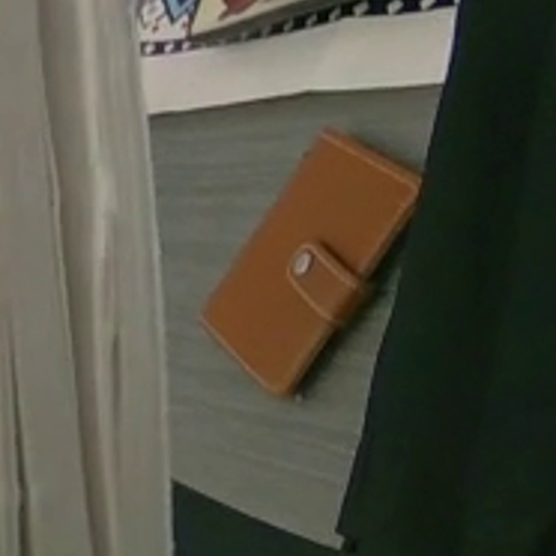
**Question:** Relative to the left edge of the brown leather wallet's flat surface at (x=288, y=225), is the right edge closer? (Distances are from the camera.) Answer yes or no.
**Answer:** Yes.

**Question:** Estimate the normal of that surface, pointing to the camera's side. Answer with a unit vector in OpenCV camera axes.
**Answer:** [-0.74, -0.37, -0.56]

